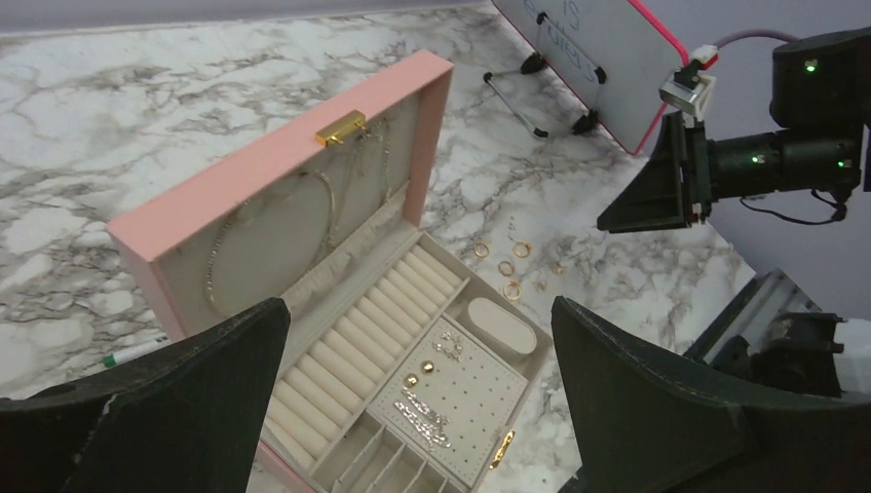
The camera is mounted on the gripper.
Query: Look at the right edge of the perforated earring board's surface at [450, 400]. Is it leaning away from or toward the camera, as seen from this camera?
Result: Away from the camera
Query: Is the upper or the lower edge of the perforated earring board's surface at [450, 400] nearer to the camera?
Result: The lower edge
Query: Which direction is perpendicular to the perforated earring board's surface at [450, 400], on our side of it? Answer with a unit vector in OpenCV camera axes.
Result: (0.31, -0.57, -0.76)
